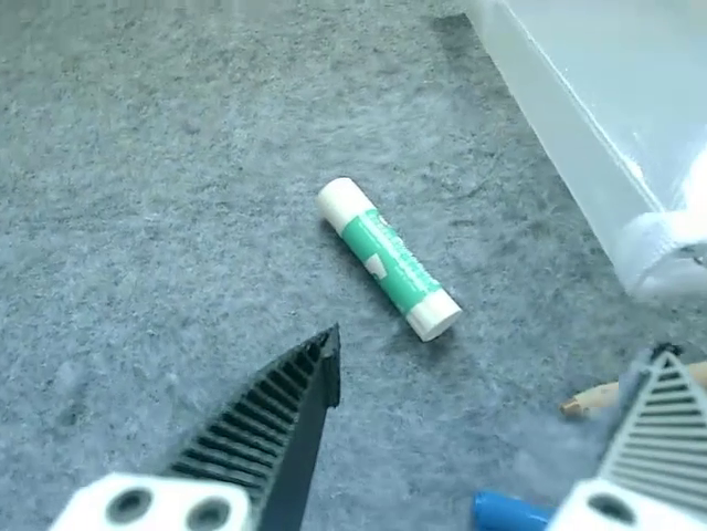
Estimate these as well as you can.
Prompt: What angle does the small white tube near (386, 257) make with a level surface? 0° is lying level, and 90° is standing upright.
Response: 1 degree

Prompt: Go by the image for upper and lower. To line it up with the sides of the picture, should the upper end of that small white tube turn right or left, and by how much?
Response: Turn it right by 40 degrees

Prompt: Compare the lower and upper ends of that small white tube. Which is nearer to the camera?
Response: The lower end

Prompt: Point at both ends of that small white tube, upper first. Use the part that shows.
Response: (326, 185) and (446, 329)

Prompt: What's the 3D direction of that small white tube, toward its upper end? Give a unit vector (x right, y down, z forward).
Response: [-0.57, -0.72, 0.39]

